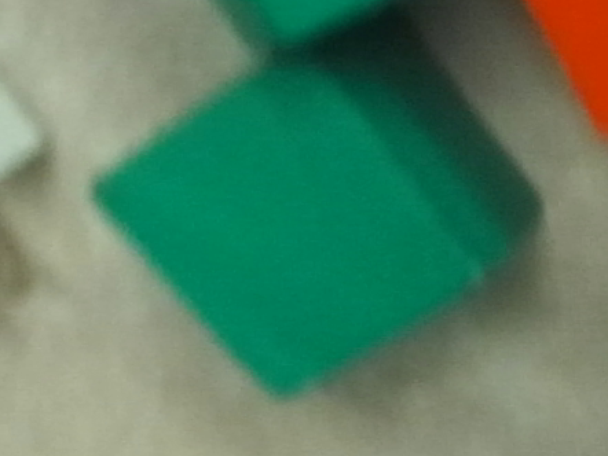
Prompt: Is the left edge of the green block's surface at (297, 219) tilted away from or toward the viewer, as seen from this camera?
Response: Away.

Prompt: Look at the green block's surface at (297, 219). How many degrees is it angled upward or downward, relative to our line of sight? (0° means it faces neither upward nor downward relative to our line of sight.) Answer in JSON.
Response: {"direction": "down", "degrees": 25}

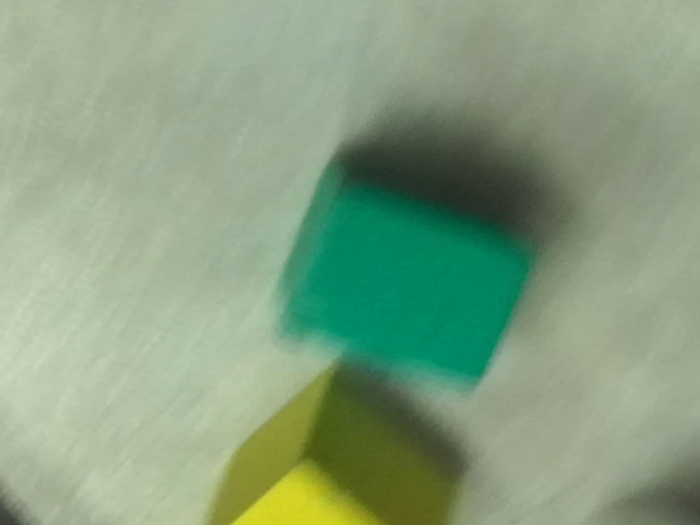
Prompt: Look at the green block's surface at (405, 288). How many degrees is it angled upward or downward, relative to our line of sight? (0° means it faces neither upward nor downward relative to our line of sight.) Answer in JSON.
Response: {"direction": "down", "degrees": 16}

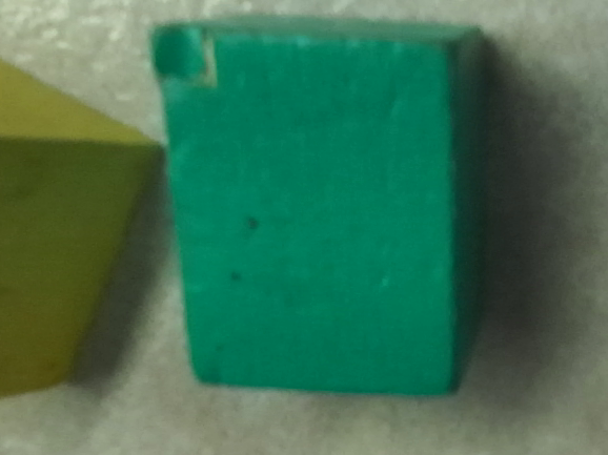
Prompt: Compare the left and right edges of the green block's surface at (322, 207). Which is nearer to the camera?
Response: Right.

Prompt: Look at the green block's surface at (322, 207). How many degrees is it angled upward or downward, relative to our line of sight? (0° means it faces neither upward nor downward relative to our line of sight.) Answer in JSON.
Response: {"direction": "down", "degrees": 11}

